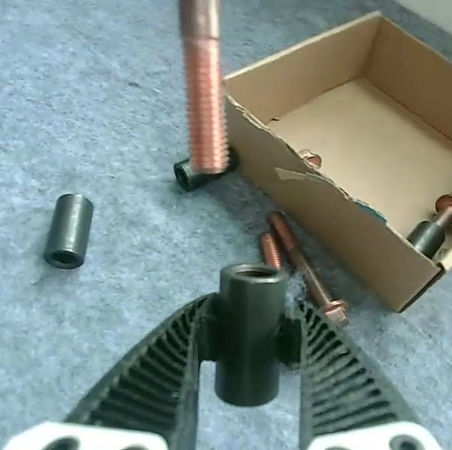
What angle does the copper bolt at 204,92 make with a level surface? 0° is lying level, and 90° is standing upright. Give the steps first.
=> Ends: upper 196,0; lower 212,173
Axis, lower to upper (right, down, forward): x=-0.08, y=-0.98, z=-0.16
Up: x=0.08, y=-0.58, z=-0.81
Result: 43°.
